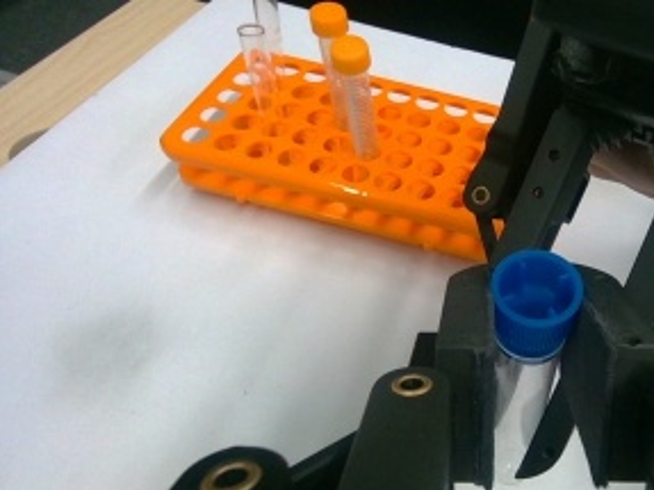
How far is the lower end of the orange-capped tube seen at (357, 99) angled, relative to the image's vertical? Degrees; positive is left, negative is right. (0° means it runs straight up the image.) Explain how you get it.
Ends: lower (367, 159); upper (347, 35)
Result: -9

